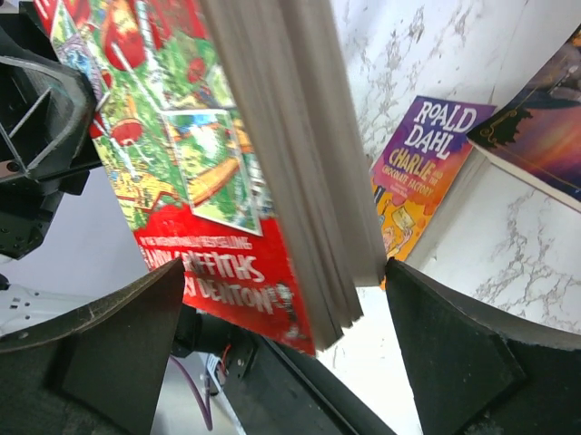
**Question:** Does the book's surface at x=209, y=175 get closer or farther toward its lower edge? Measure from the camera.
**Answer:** Farther

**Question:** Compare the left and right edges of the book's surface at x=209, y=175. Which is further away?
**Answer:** Left

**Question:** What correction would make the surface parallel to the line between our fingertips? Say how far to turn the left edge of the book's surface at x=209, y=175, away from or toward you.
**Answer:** Turn it 42 degrees toward me

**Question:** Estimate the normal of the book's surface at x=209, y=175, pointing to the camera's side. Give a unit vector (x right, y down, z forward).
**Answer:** x=-0.66, y=0.41, z=-0.63

